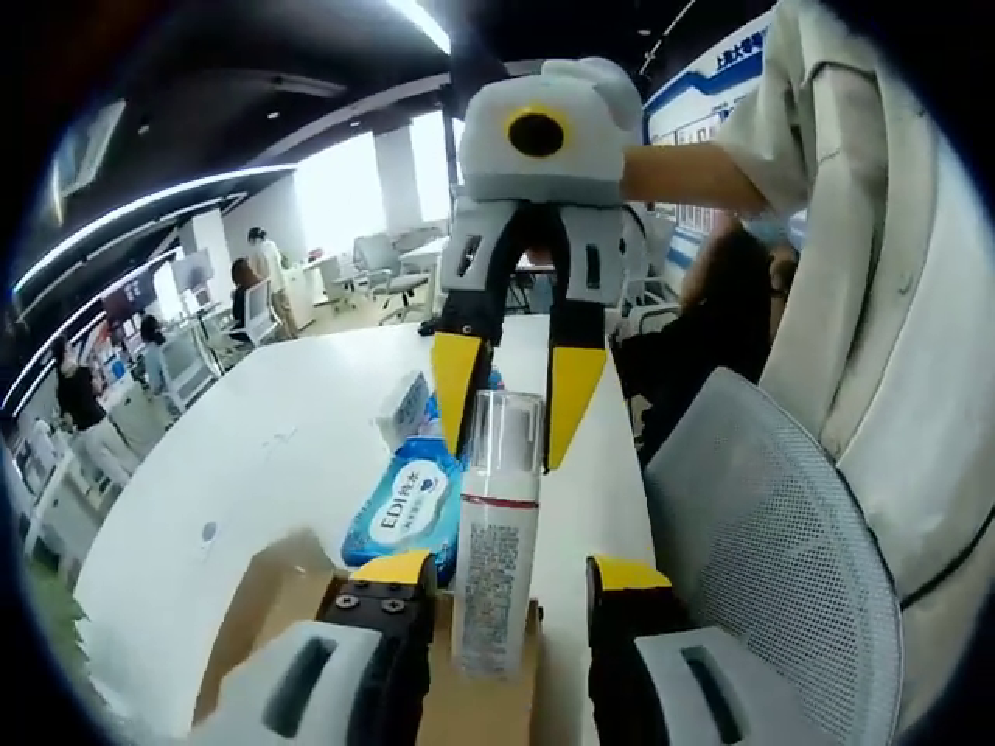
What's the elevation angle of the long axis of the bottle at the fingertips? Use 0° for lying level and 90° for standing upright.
45°

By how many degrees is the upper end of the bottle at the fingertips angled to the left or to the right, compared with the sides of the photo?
right by 3°

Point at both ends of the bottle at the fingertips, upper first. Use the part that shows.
504,390 and 488,675

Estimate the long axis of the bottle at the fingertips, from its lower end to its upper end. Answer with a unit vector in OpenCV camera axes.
x=0.07, y=-0.97, z=0.22

